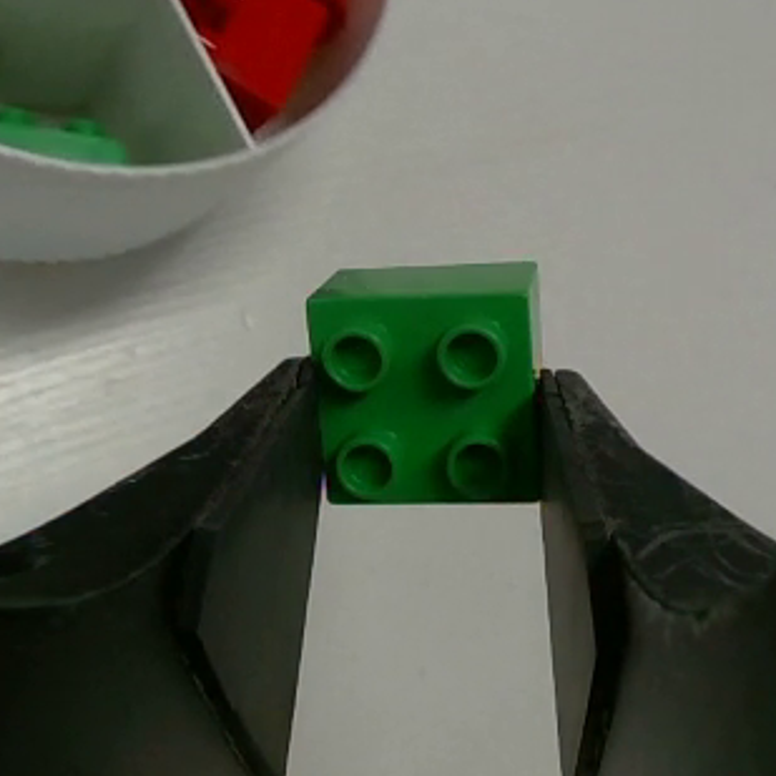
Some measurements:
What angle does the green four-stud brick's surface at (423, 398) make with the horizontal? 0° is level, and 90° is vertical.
46°
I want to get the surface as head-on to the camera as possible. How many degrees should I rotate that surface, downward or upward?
turn it up by 17°
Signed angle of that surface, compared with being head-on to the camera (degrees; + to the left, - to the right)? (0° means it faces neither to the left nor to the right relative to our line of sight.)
6
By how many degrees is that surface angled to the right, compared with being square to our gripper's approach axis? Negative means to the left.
-4
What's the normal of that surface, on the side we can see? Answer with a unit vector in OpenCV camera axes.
x=-0.14, y=0.27, z=-0.95
